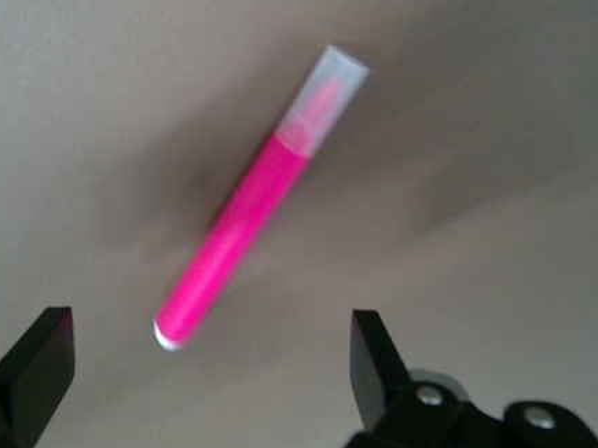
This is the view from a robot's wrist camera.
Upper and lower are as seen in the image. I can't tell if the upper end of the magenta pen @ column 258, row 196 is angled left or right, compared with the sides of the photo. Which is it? right
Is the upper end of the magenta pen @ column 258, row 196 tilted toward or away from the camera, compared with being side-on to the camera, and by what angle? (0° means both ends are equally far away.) toward by 20°
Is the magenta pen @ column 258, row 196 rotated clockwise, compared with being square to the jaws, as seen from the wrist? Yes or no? yes
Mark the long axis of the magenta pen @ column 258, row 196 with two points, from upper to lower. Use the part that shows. column 350, row 56 and column 160, row 344
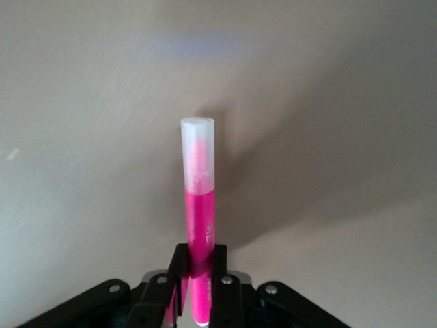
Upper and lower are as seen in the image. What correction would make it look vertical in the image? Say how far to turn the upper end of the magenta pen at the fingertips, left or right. turn it right by 1°
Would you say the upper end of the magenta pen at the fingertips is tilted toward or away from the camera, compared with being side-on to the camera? toward
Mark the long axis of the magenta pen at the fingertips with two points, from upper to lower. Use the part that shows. column 198, row 117 and column 201, row 326
